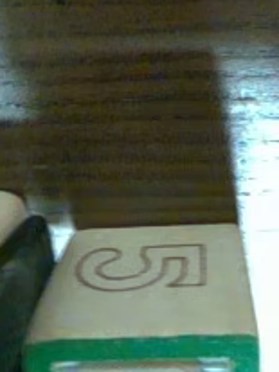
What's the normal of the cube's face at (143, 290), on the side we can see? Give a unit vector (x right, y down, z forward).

x=-0.02, y=-0.89, z=-0.45

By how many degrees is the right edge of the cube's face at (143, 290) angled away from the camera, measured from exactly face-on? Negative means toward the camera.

-2

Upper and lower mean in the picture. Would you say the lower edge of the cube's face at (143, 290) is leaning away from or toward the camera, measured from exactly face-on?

toward

